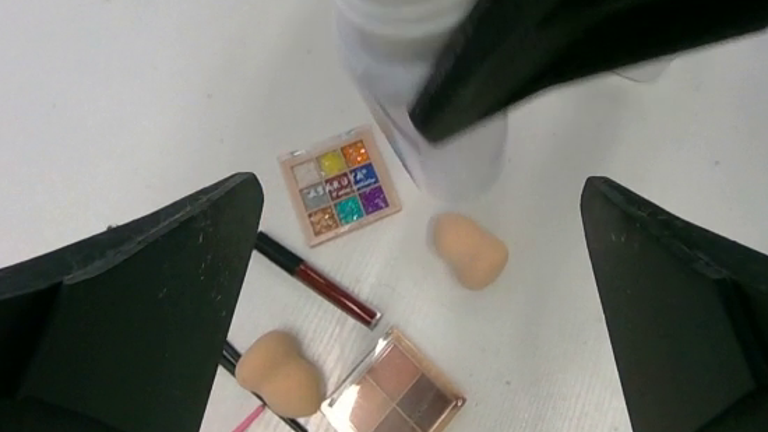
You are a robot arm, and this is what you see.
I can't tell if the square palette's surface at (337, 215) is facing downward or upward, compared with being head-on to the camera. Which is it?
upward
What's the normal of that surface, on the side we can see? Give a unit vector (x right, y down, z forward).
x=-0.05, y=-0.23, z=-0.97
